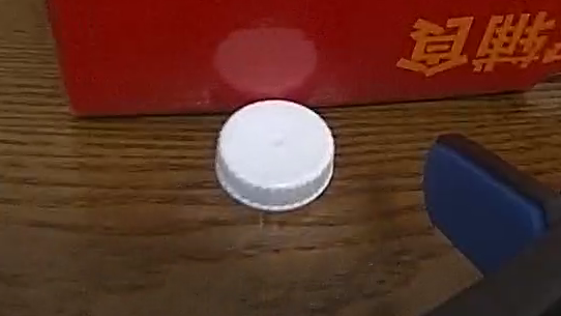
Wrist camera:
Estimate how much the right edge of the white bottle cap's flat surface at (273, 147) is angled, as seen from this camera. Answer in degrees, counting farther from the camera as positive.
5
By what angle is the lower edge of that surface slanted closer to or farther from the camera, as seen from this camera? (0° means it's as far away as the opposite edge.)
closer to the camera by 36 degrees
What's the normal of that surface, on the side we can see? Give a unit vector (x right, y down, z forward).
[0.07, -0.57, -0.82]
